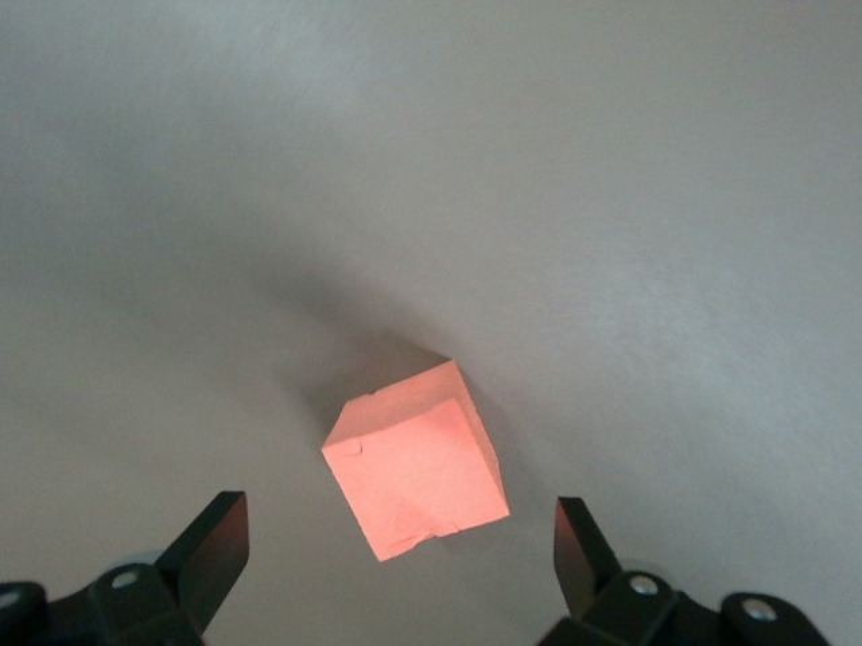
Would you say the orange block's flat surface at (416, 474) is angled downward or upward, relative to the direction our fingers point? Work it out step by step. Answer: Normal (right, down, forward): [-0.01, 0.24, -0.97]
Fingers: [0.01, -0.08, 1.00]
Result: Down.
